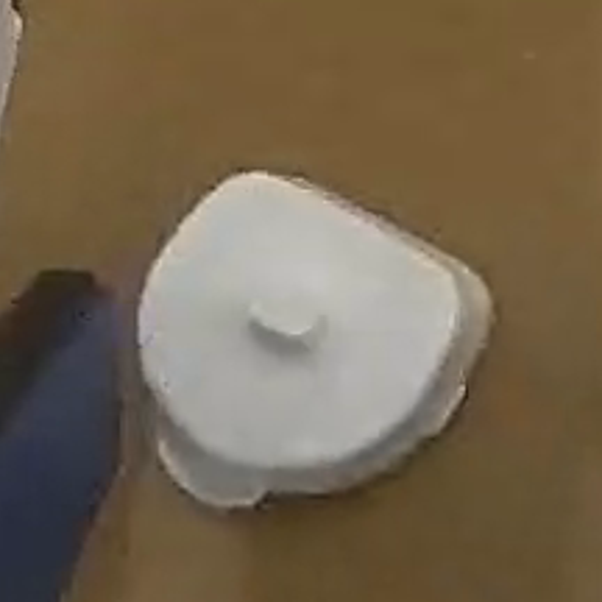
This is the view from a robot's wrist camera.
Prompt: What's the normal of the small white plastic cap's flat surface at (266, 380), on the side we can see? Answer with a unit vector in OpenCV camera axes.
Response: [-0.24, -0.27, -0.93]

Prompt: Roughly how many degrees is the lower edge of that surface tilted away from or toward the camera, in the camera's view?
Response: Toward by 14 degrees.

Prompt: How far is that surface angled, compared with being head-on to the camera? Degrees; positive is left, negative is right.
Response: 15

